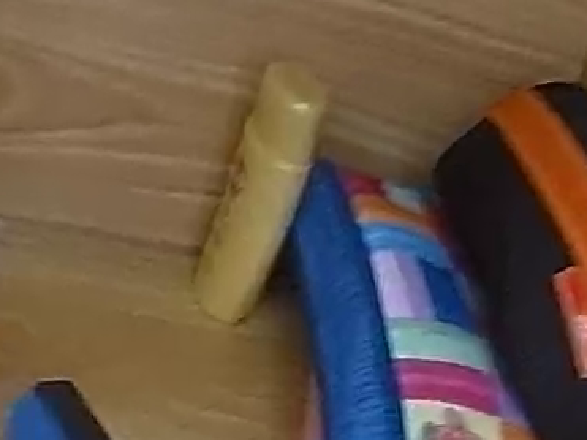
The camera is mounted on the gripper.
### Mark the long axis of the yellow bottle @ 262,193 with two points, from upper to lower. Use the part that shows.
297,65 and 219,320

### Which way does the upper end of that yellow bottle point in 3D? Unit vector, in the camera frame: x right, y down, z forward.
[0.29, -0.84, -0.46]

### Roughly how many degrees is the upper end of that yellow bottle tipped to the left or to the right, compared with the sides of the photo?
17° right

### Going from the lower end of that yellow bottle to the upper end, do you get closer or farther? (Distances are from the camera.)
Closer

